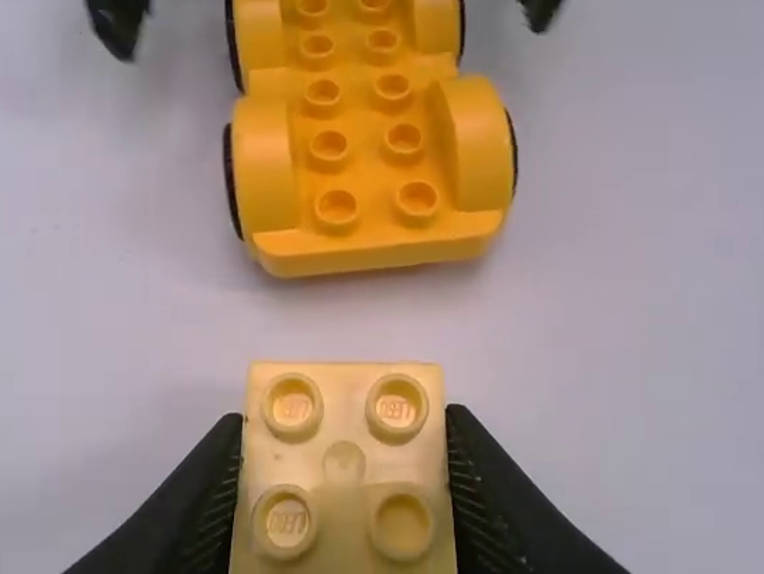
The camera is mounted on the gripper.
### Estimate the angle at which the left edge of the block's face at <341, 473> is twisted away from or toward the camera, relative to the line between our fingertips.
Away by 3 degrees

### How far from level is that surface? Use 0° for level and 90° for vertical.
3 degrees

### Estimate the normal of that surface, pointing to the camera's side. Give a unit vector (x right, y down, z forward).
(0.01, -0.42, -0.91)

